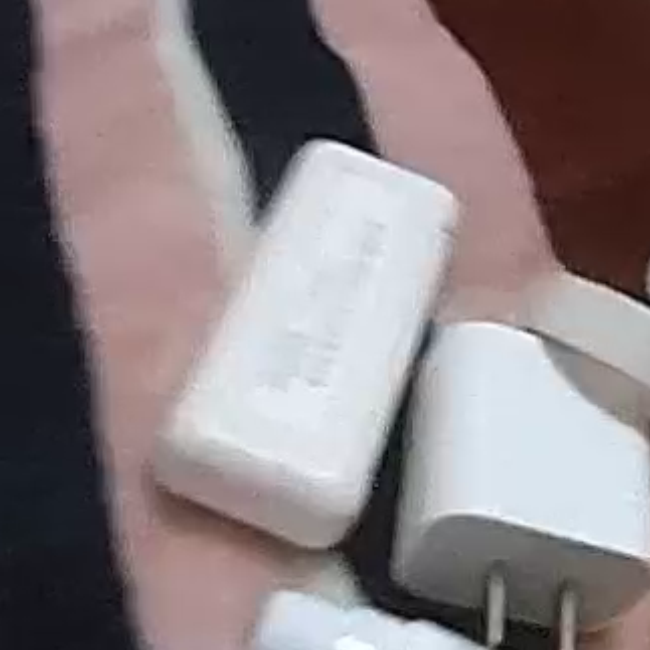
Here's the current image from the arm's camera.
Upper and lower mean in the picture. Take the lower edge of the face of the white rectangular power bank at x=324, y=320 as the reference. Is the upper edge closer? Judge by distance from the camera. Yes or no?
no
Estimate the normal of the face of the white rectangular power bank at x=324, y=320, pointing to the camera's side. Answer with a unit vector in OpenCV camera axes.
[0.18, -0.64, -0.75]
